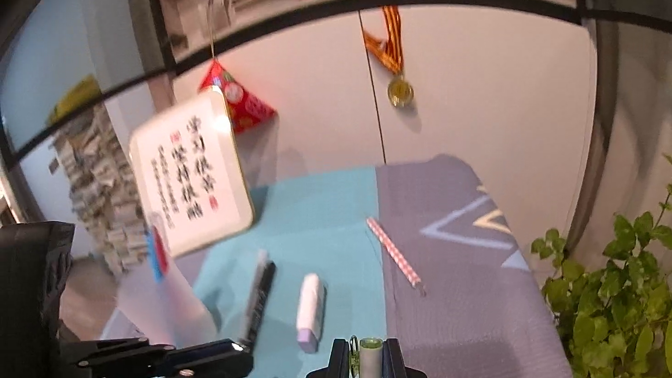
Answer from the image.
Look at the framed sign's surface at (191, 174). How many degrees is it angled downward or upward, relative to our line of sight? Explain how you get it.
Normal (right, down, forward): [0.05, 0.00, -1.00]
Result: Upward by 3°.
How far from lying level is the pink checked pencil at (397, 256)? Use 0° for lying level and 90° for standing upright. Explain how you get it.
Ends: lower (425, 294); upper (368, 218)
Axis, upper to lower (right, down, forward): [0.30, 0.42, -0.86]
Up: [-0.22, -0.87, -0.44]
Result: 3°.
